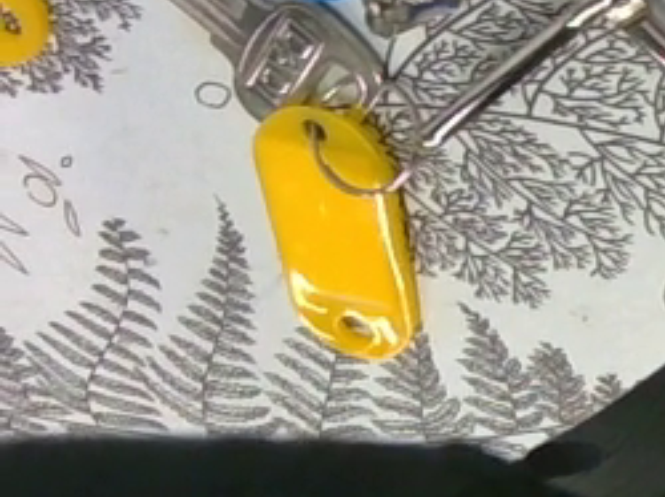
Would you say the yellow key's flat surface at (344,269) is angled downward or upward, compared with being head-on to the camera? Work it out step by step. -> Normal (right, down, forward): [-0.51, 0.60, -0.62]
Result: Downward.
